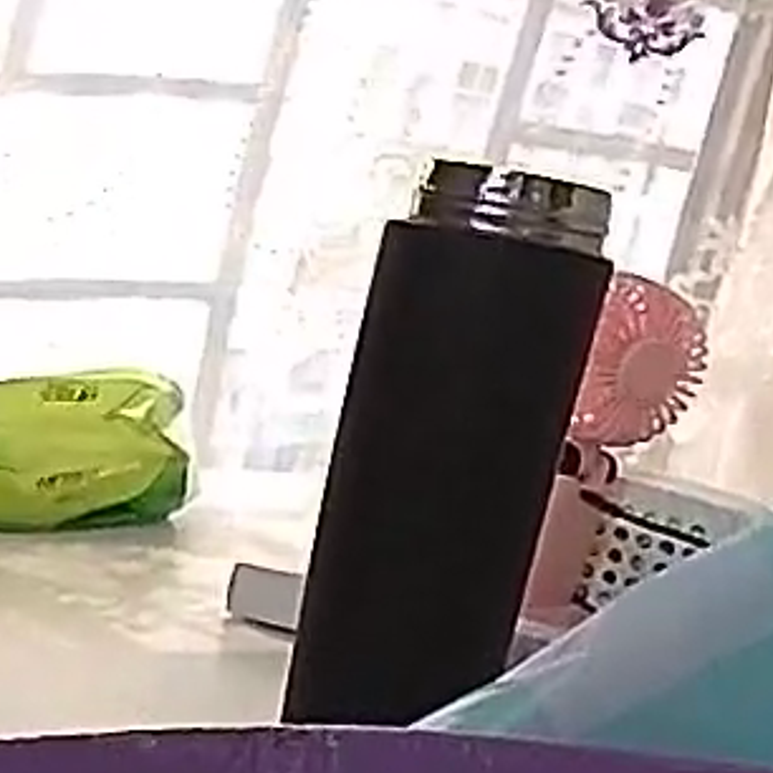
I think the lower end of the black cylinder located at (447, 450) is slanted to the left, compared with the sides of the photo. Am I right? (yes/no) Yes
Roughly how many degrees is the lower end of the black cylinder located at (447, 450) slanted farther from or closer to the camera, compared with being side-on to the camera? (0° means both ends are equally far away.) 8 degrees farther from the camera
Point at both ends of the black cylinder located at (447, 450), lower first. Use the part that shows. (396, 738) and (505, 169)
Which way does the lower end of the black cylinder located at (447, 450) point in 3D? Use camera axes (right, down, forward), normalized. [-0.14, 0.99, 0.09]
